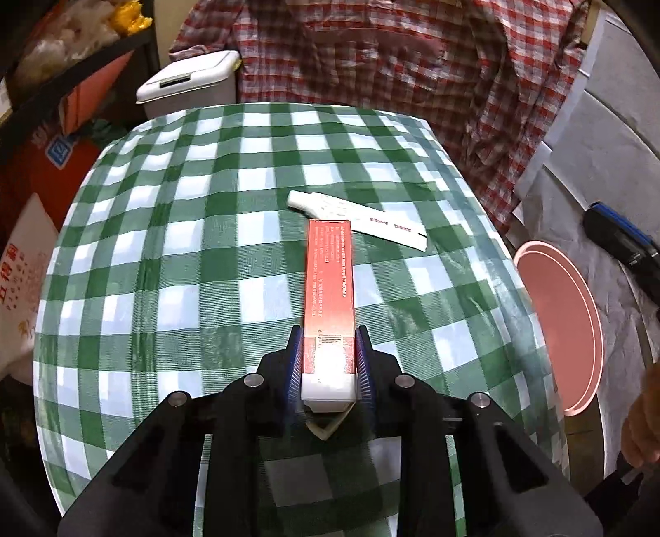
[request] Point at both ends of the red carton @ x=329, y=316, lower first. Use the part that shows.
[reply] x=328, y=412 and x=329, y=220
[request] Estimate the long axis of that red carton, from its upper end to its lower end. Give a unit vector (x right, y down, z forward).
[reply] [-0.01, 0.89, -0.45]
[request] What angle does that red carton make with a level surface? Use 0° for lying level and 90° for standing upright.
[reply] 3°.
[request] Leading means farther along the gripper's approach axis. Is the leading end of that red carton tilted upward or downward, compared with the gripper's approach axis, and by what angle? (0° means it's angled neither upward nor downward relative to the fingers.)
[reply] 48° upward.
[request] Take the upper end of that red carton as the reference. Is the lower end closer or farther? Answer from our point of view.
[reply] Closer.
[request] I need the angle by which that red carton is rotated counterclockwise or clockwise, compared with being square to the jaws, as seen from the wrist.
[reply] 0°.
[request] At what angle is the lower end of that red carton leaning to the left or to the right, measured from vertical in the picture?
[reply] 0°.
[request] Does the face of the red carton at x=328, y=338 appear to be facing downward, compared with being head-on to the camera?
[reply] No.
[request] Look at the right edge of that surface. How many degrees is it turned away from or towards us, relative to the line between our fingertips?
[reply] 1° away from us.
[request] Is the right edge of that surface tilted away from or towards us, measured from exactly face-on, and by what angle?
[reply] 1° away from us.
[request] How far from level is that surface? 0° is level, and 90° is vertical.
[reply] 7°.
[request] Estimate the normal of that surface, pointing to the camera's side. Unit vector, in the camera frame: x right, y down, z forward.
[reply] [0.02, -0.44, -0.90]
